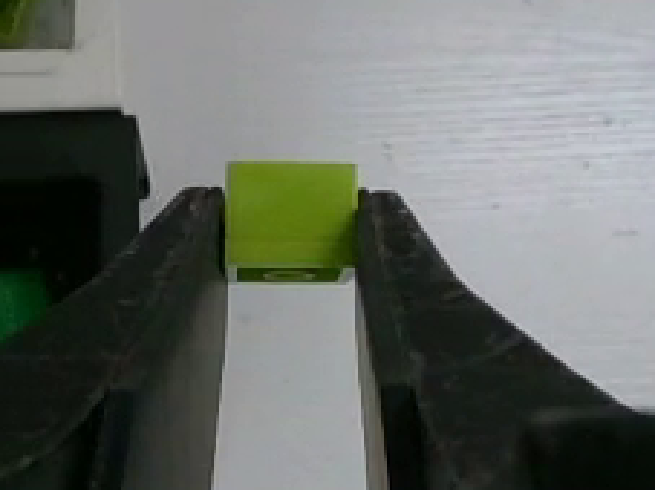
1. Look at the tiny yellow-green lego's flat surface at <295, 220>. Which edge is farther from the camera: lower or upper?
Upper.
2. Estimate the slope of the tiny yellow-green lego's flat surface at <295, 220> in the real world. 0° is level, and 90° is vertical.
11°.
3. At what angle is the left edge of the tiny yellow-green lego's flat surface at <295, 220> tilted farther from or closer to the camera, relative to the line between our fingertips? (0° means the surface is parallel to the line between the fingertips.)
0°.
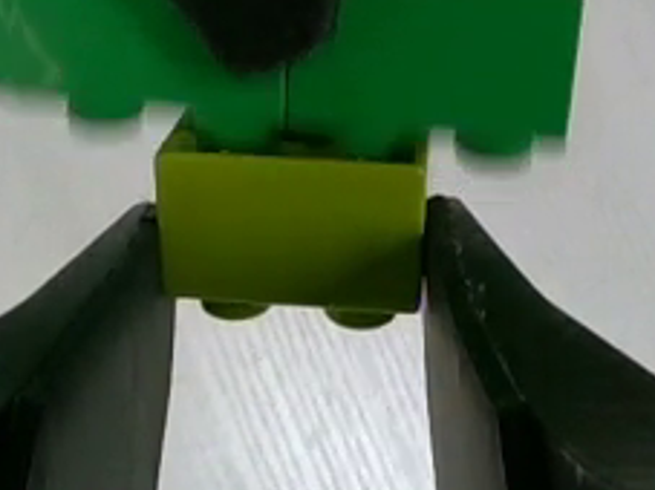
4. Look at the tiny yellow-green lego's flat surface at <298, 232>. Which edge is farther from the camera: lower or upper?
Lower.
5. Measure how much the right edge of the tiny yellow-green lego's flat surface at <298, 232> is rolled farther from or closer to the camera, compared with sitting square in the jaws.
Closer by 5°.
